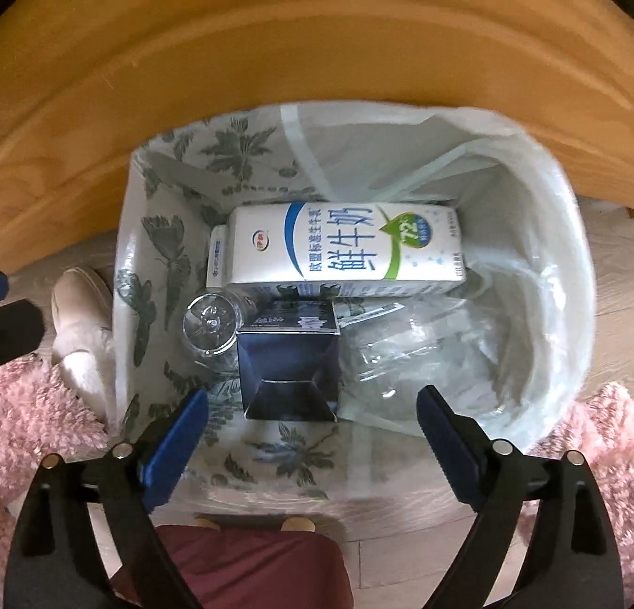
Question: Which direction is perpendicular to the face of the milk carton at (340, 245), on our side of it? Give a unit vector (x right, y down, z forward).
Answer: x=-0.02, y=-0.07, z=-1.00

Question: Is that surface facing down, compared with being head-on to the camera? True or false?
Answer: False

